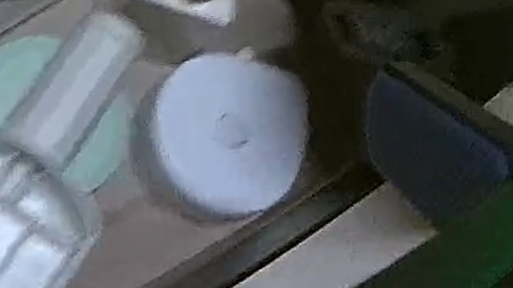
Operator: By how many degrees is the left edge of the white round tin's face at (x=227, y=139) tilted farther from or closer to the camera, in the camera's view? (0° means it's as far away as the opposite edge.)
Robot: Closer by 31°.
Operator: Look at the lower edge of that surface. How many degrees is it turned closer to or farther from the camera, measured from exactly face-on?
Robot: Closer by 16°.
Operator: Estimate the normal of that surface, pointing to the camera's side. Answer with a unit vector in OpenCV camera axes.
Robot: x=0.52, y=-0.23, z=-0.82
